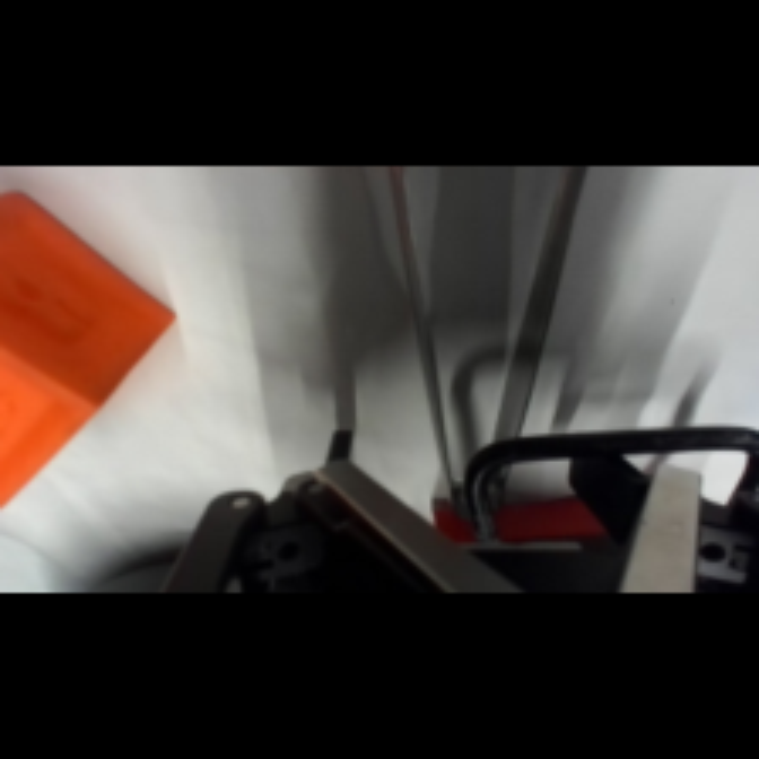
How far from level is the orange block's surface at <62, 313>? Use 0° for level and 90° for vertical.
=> 88 degrees.
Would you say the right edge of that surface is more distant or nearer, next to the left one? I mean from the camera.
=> More distant.
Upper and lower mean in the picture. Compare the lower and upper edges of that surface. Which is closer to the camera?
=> Lower.
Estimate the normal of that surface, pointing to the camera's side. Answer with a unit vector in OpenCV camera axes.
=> [0.76, -0.54, -0.34]
